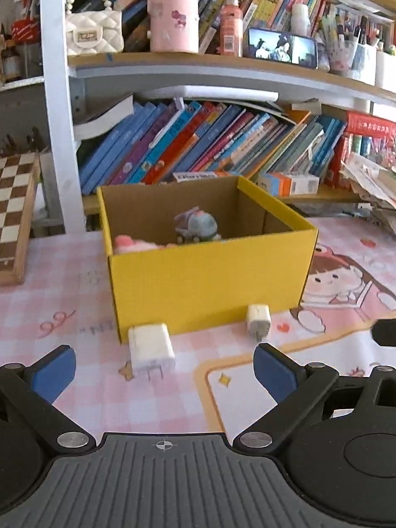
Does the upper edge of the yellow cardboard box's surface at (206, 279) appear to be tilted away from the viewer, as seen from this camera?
no
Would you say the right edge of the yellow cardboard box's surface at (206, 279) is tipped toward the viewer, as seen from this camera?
no
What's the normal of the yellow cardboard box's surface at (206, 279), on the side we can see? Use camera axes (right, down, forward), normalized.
x=0.32, y=0.53, z=-0.79
